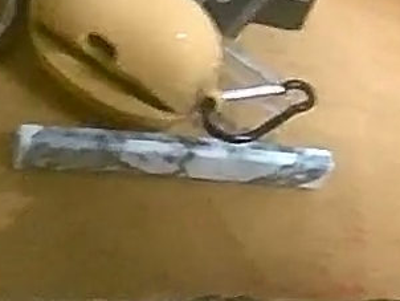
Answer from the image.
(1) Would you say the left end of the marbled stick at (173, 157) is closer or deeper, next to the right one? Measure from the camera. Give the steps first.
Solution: Ends: left (11, 144); right (333, 174)
Axis, right to left (right, down, forward): [-0.92, -0.08, -0.39]
Result: Closer.
